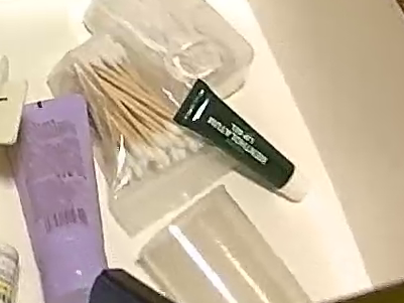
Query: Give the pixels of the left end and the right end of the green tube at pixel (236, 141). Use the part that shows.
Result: (182, 97) and (288, 185)
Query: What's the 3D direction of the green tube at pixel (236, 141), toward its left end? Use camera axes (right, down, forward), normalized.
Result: x=-0.76, y=-0.59, z=-0.28
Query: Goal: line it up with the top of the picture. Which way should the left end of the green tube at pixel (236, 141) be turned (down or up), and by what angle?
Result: Turn it 40° down.
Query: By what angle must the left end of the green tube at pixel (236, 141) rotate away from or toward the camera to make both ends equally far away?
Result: Turn it 18° away from the camera.
